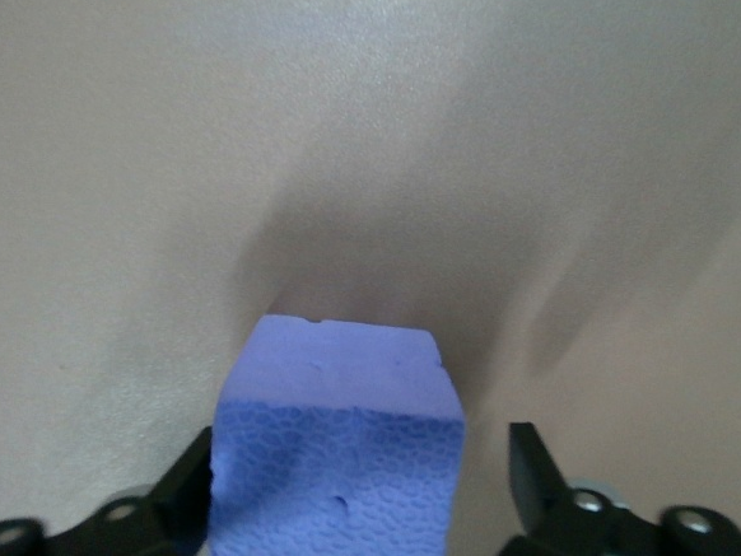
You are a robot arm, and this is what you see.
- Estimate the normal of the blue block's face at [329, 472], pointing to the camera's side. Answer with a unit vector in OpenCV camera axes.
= [0.04, 0.18, -0.98]
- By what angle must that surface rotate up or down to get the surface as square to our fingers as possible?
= Turn it 1° up.
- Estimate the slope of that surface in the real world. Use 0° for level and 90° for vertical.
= 4°.
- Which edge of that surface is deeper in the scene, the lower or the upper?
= Lower.
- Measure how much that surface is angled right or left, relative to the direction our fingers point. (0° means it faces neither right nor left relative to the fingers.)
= 6° right.
